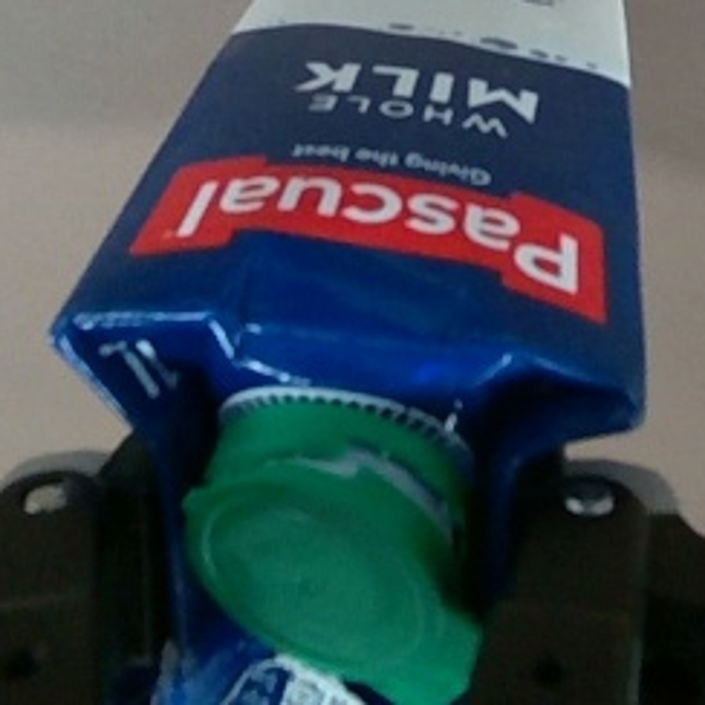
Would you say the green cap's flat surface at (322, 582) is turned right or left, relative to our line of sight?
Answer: Left.
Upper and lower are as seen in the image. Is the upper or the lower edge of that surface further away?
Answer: Lower.
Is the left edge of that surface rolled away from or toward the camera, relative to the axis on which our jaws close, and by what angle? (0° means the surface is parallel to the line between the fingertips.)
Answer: Away by 15 deg.
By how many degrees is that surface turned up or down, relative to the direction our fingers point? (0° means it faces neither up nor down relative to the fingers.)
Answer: Down by 16 deg.
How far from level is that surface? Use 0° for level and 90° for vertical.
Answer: 9 deg.
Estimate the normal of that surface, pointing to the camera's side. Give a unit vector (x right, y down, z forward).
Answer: (-0.32, 0.59, -0.75)
